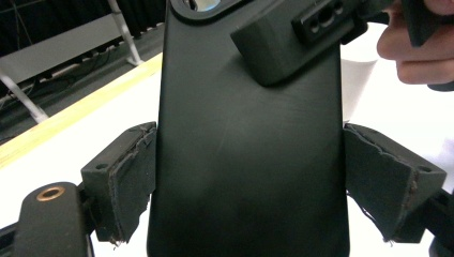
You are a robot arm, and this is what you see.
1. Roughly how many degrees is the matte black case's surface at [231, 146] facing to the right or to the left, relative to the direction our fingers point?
Left by 3 deg
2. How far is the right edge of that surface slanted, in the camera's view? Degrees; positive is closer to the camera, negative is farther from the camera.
2
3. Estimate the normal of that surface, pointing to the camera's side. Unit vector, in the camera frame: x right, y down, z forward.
[-0.05, -0.11, -0.99]
